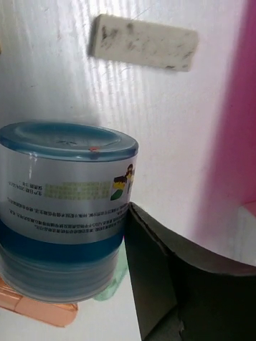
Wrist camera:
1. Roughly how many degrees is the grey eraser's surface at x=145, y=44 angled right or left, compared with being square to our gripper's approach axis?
Right by 7 degrees.
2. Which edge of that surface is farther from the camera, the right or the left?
The right edge.
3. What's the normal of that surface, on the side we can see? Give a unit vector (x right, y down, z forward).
[0.27, 0.43, -0.86]
